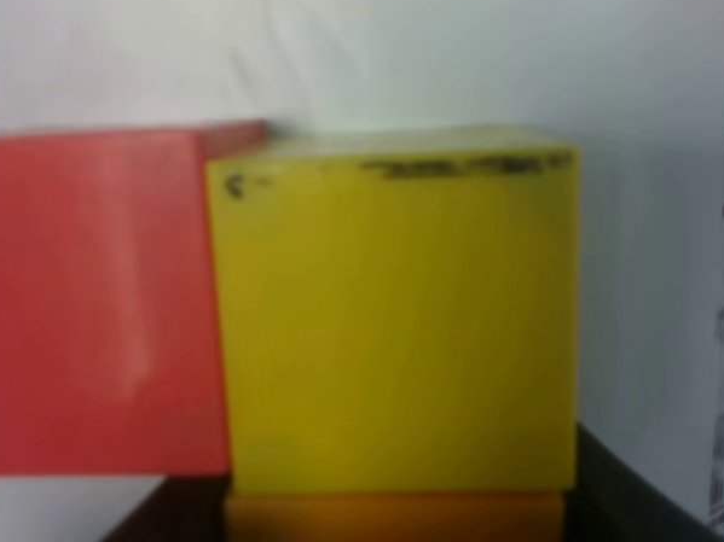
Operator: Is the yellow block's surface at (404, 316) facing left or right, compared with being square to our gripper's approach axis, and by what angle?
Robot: 4° left
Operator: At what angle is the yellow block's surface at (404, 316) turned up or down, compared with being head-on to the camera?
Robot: 19° down
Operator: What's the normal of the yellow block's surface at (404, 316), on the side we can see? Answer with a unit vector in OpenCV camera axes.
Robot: (-0.02, 0.27, -0.96)
